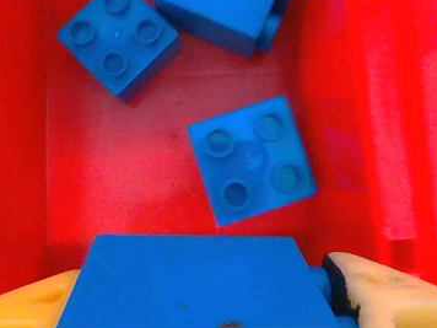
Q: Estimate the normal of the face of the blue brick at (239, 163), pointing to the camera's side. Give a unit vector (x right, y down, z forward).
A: x=0.03, y=-0.01, z=-1.00
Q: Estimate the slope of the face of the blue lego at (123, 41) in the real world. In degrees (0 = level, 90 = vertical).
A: 5°.
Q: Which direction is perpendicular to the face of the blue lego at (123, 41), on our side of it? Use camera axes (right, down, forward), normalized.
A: x=0.06, y=0.05, z=-1.00
